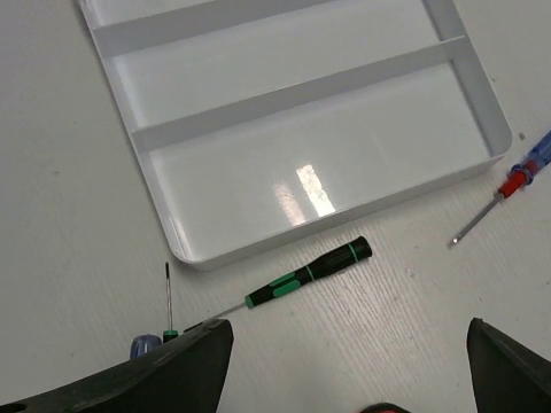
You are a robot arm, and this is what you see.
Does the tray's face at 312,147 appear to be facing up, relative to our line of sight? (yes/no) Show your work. Normal (right, down, forward): (-0.05, -0.29, -0.95)
Result: Yes.
